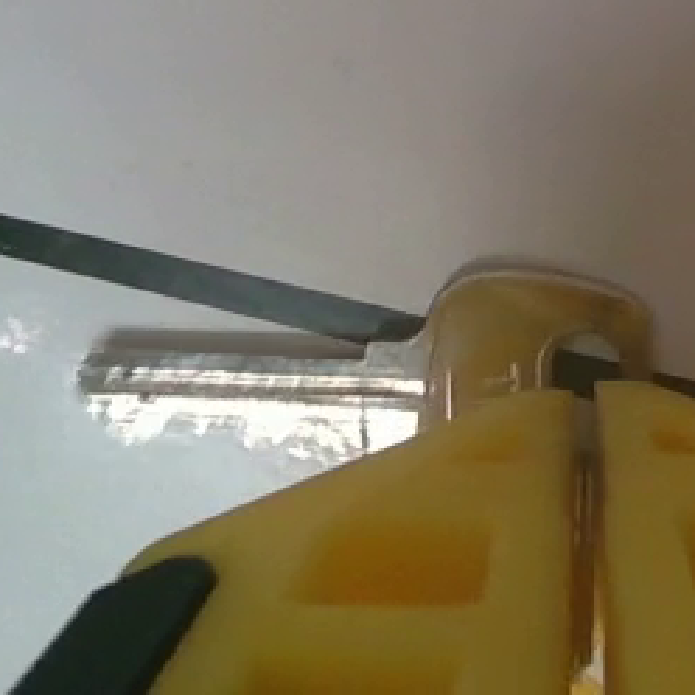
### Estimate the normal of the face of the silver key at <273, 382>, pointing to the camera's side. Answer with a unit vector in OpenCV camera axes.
(-0.33, 0.43, -0.84)

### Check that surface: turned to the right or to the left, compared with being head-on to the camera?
To the left.

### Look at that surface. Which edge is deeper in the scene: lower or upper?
The lower edge.

